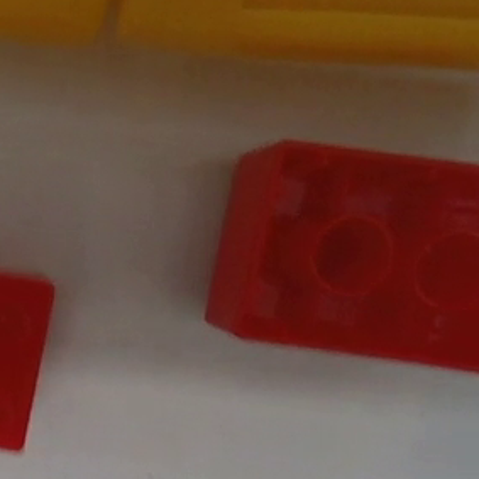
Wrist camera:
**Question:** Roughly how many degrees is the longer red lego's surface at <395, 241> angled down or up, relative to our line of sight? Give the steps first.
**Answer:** Normal (right, down, forward): x=0.29, y=0.06, z=-0.96
Result: Down by 5°

